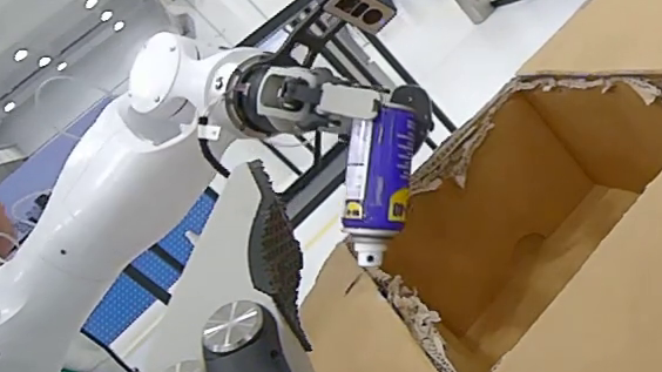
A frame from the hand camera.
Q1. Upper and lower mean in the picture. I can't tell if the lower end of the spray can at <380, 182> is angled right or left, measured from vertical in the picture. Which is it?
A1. Left

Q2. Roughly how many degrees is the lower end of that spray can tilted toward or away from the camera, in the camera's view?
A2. 6 degrees away from the camera

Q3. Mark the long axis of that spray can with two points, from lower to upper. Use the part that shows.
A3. <367, 267> and <393, 101>

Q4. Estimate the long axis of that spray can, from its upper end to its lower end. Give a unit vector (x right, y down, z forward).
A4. (-0.12, 0.99, 0.11)

